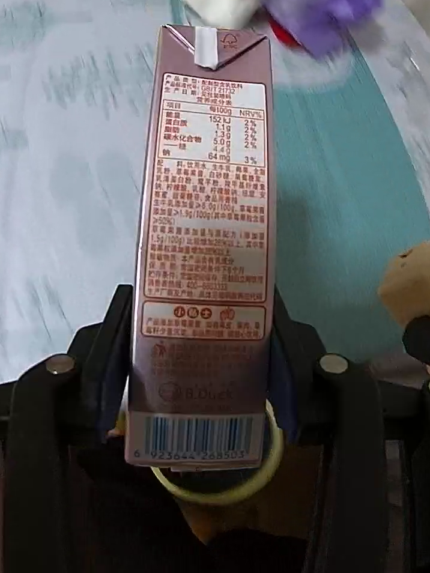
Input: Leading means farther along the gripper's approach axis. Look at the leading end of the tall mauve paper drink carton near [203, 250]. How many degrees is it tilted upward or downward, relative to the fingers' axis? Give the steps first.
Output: Ends: upper [214, 26]; lower [188, 471]
Axis, lower to upper (right, down, forward): x=0.05, y=-1.00, z=0.02
Fingers: x=-0.07, y=-0.47, z=0.88
Result: 61 degrees up
